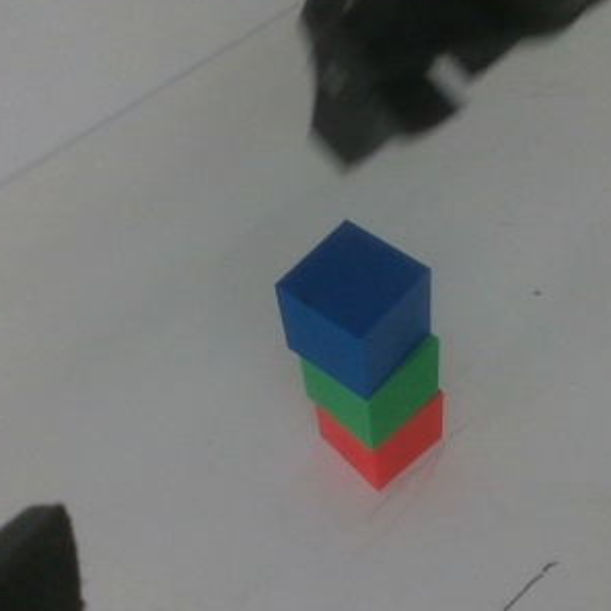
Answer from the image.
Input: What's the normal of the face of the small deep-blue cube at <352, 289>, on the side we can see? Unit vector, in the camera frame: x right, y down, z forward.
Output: x=-0.13, y=-0.55, z=-0.82
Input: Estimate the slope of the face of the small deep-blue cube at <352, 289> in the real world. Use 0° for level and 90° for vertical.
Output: 6°
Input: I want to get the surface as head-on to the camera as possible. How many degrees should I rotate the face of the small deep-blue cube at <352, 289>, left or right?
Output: turn it right by 6°
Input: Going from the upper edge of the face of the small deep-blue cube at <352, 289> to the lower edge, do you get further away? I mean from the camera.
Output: no
